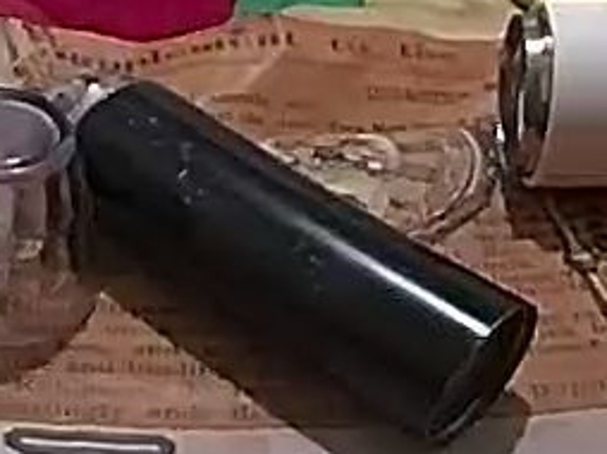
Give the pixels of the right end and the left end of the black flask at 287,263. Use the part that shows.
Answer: 500,401 and 79,111
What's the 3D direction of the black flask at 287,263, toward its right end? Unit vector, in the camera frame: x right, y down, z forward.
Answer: (0.74, 0.54, -0.39)
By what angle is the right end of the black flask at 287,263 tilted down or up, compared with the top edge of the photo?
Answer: 35° down.
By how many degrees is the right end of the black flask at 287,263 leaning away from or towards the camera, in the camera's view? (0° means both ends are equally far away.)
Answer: 23° towards the camera.
